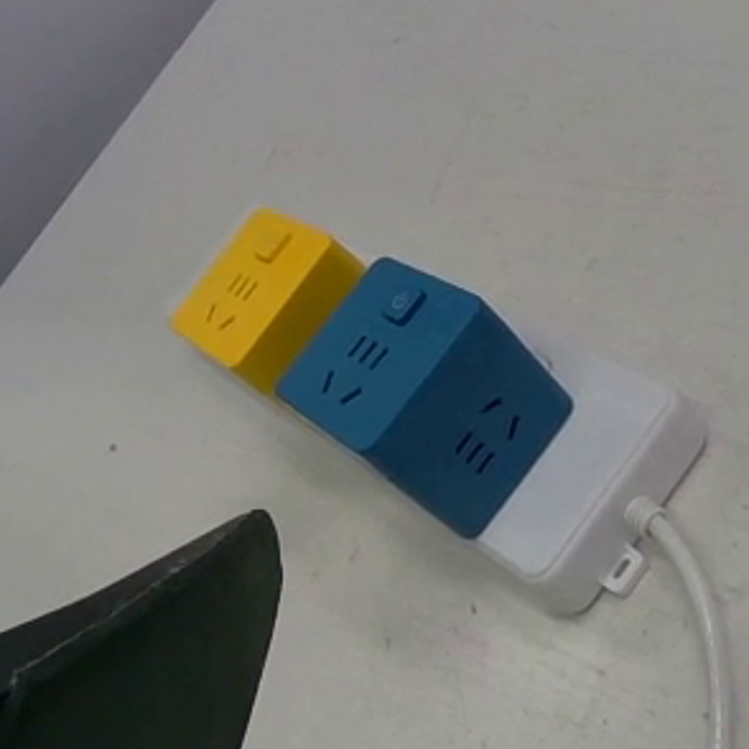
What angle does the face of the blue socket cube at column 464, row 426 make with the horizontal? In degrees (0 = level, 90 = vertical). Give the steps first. Normal (right, down, forward): (0.51, 0.32, -0.80)
Up: (-0.59, -0.54, -0.60)
Result: 89 deg.
